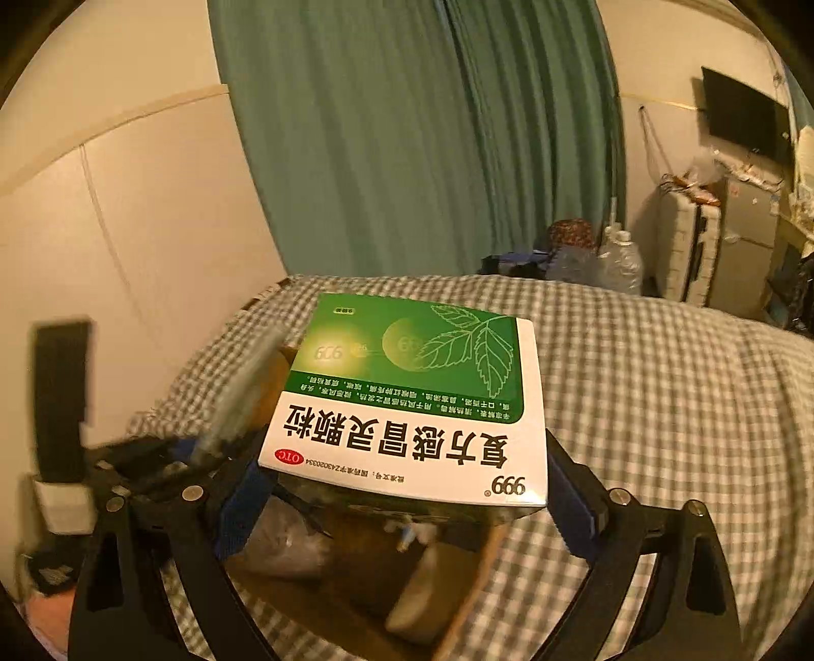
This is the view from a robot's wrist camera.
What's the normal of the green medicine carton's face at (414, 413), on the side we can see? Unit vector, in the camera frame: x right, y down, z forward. x=0.04, y=-0.62, z=-0.78
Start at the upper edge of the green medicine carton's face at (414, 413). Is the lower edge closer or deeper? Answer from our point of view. closer
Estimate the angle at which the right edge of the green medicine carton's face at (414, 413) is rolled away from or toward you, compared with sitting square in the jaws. away by 2 deg
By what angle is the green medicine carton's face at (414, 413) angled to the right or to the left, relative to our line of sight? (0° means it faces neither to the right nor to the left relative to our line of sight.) right by 4 deg
